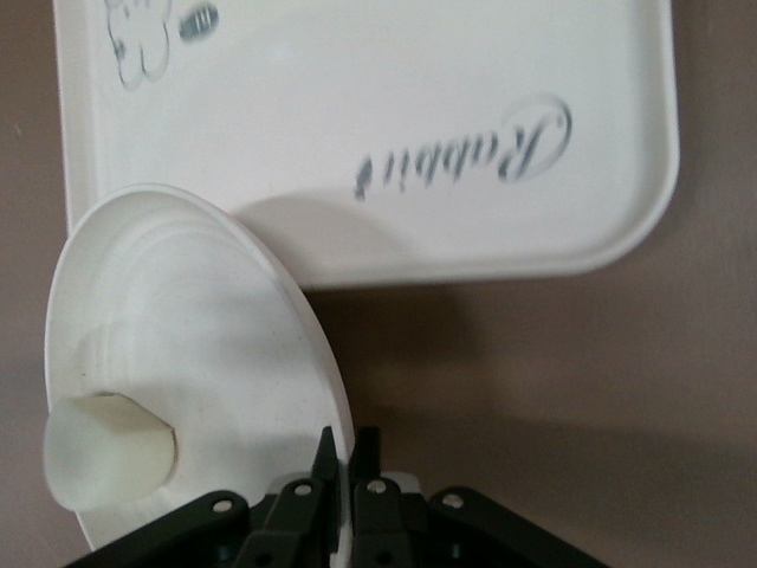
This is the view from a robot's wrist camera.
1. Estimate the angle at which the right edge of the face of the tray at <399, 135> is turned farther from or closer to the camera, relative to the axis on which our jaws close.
Closer by 27 degrees.
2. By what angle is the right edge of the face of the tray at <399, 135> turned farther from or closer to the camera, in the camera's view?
Closer by 25 degrees.
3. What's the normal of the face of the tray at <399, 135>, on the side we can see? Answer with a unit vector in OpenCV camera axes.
[-0.45, 0.02, -0.89]
